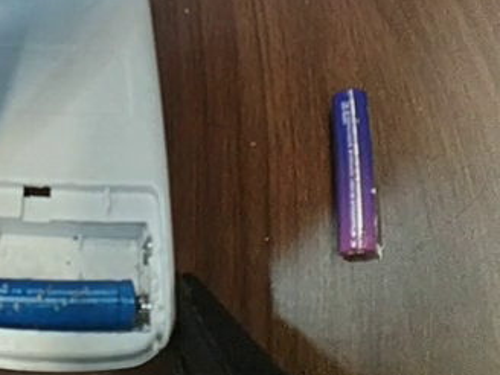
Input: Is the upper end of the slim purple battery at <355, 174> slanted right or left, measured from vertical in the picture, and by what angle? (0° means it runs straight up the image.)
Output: 3° left
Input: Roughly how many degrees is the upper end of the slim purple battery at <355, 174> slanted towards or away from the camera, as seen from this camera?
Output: 14° away
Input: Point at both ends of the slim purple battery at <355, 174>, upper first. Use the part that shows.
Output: <347, 89> and <357, 260>
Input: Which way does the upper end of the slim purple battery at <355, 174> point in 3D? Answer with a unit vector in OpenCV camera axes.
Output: (-0.01, -0.97, 0.23)
